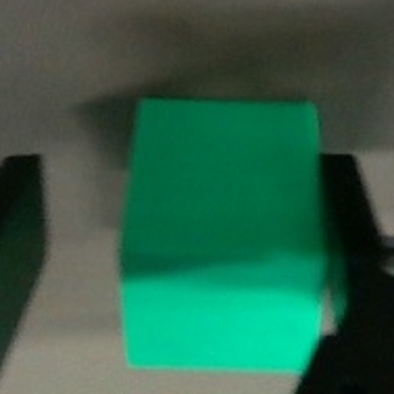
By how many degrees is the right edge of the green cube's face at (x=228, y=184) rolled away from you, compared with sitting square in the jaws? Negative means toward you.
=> 2
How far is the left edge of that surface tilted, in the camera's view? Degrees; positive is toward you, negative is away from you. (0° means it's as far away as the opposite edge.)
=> 2
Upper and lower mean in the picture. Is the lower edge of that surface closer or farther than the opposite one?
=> closer
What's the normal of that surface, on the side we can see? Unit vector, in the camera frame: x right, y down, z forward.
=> (0.01, -0.61, -0.80)
